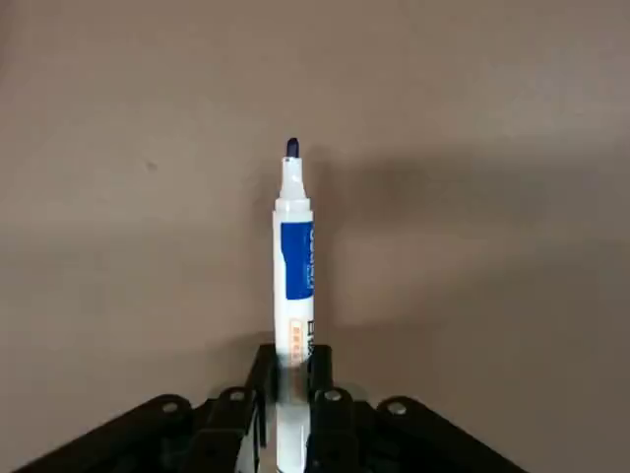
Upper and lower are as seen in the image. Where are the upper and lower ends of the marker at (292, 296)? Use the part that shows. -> (292, 138) and (294, 472)
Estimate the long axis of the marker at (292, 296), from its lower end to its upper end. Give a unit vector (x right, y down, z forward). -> (0.00, -1.00, -0.08)
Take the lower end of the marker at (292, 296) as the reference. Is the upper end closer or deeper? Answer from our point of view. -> closer
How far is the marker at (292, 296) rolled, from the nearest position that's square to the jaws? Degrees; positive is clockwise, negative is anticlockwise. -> 0
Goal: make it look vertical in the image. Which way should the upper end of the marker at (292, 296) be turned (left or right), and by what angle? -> 0°
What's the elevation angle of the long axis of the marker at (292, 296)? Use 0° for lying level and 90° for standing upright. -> 2°
